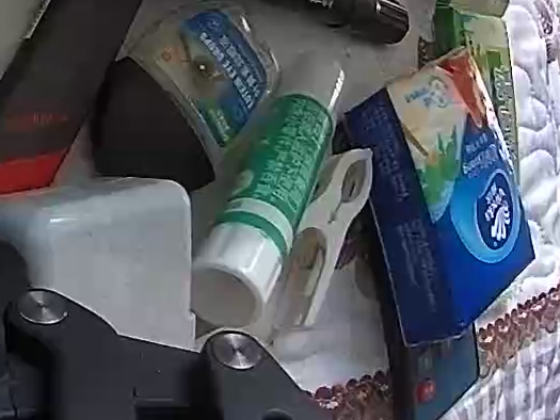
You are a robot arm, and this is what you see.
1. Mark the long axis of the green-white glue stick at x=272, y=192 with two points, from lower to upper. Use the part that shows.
x=206, y=322 and x=324, y=55
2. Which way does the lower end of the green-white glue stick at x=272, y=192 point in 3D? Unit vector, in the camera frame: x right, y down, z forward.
x=-0.29, y=0.67, z=-0.69
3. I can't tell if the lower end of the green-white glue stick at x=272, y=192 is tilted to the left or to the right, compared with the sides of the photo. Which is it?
To the left
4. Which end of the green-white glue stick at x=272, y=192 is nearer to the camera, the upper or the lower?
The lower end
